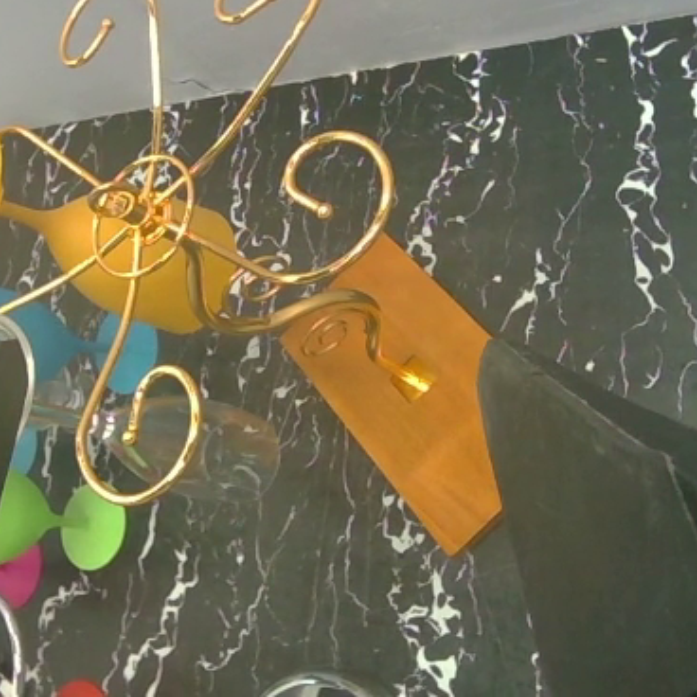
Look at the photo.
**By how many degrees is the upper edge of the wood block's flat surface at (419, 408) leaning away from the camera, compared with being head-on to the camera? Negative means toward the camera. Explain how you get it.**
Normal (right, down, forward): x=-0.45, y=-0.24, z=-0.86
Result: 11

